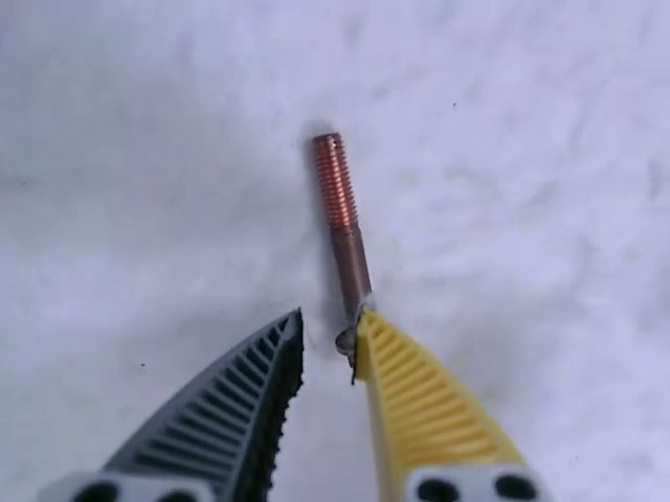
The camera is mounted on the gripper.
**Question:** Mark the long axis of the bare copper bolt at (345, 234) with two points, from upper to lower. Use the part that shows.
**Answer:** (327, 134) and (363, 334)

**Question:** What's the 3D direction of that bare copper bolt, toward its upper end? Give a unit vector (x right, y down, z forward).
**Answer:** x=-0.18, y=-0.93, z=-0.31

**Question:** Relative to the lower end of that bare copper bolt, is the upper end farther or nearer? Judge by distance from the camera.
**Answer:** nearer

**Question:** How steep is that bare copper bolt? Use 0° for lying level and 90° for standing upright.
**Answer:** 4°

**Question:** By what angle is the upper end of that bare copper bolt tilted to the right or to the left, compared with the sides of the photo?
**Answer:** to the left by 10°

